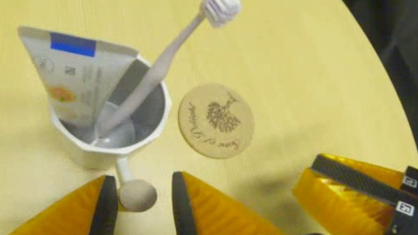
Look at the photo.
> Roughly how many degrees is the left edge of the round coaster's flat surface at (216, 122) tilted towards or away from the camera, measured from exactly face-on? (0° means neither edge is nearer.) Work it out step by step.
Normal (right, down, forward): [0.42, -0.34, -0.84]
Result: 28° towards
